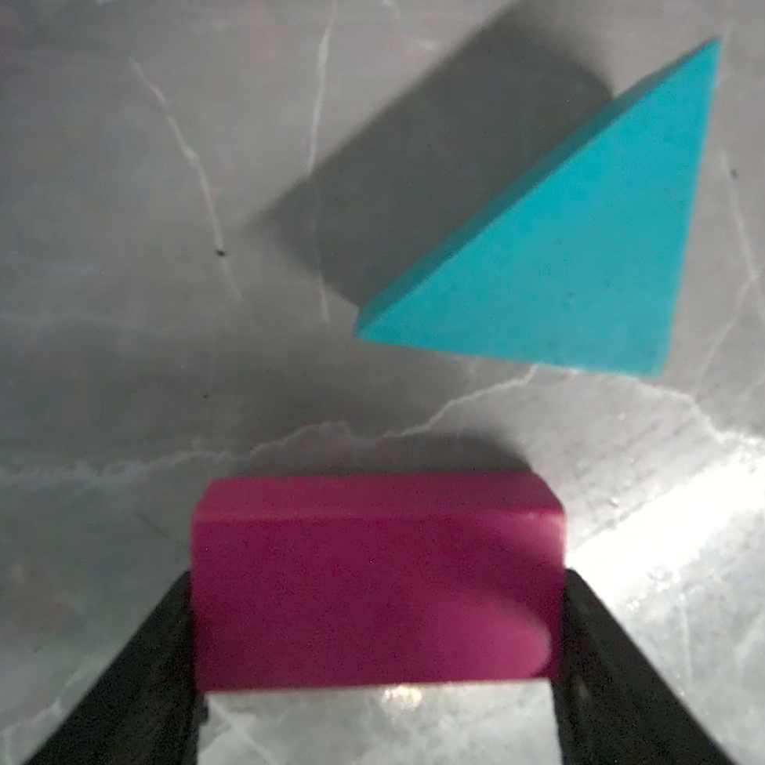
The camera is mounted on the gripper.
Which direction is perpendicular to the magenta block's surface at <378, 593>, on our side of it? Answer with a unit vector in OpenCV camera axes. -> [-0.01, 0.18, -0.98]
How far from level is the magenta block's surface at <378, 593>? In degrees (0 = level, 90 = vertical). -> 4 deg.
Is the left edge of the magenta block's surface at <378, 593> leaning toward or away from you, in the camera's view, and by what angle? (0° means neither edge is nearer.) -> Away from me by 1 deg.
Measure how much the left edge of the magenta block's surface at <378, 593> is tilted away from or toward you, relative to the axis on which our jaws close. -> Toward me by 1 deg.
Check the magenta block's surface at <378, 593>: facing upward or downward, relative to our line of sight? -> Downward.
